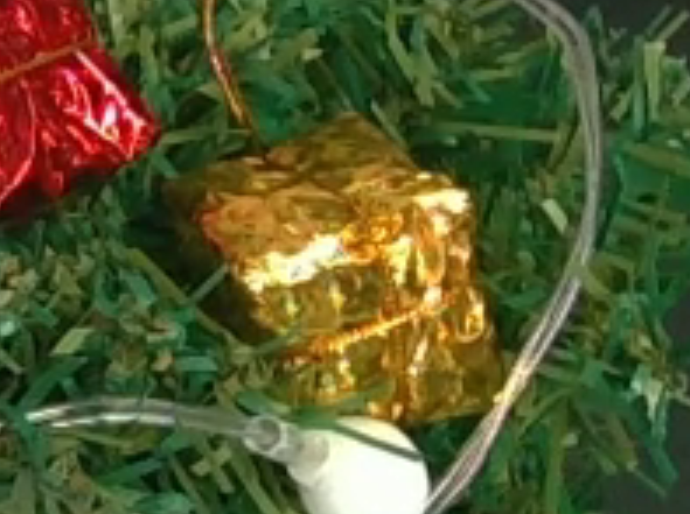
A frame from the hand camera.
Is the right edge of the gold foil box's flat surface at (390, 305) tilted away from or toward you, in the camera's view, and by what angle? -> 31° away from me
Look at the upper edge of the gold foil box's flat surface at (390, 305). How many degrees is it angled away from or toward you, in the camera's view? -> 8° toward me
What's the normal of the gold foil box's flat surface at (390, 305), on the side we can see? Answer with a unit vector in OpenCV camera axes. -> (0.49, 0.09, -0.87)
